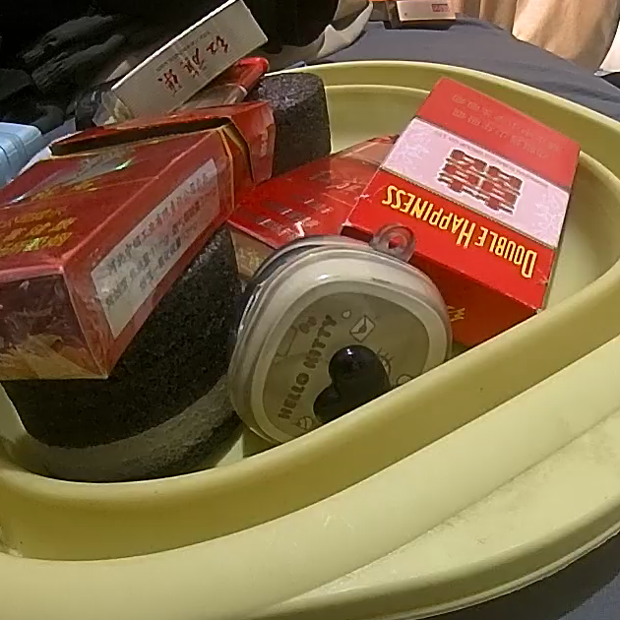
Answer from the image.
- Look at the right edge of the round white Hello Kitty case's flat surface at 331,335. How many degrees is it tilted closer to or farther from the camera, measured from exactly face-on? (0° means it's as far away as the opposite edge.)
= farther from the camera by 7 degrees
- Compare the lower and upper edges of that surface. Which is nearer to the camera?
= the upper edge
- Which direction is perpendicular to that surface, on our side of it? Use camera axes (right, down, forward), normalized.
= (0.08, 0.41, -0.91)
